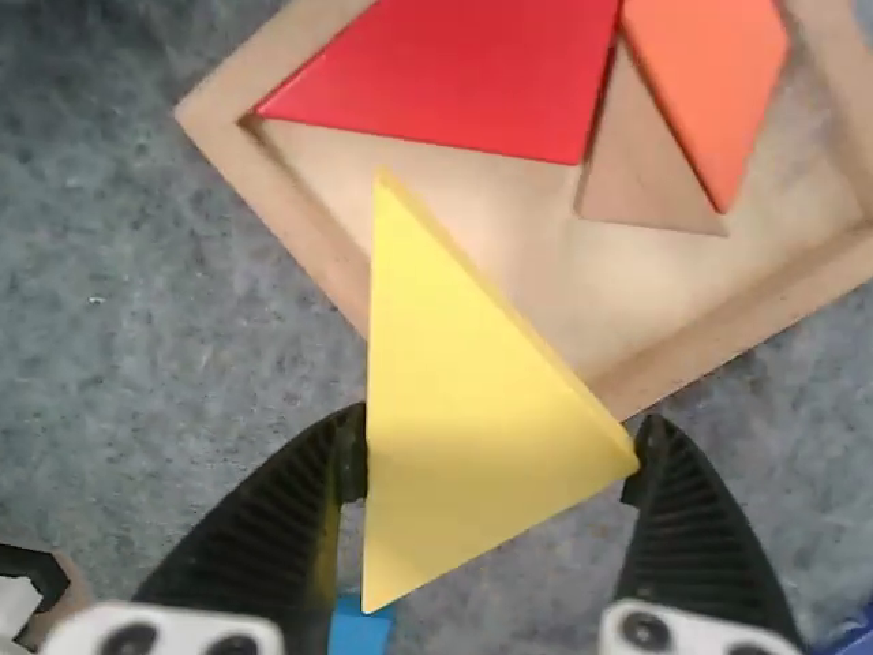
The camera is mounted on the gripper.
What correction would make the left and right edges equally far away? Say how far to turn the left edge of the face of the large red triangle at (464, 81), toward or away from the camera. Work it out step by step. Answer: Normal (right, down, forward): (0.01, 0.40, -0.92)
Result: turn it 3° away from the camera
